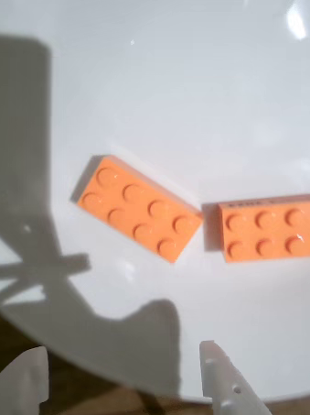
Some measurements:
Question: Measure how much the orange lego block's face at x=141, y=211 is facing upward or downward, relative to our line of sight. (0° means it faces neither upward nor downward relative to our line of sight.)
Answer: 3° down

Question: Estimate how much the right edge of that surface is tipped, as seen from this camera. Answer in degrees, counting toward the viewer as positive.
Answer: 3

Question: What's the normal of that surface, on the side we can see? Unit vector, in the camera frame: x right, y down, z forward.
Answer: x=-0.01, y=0.04, z=-1.00

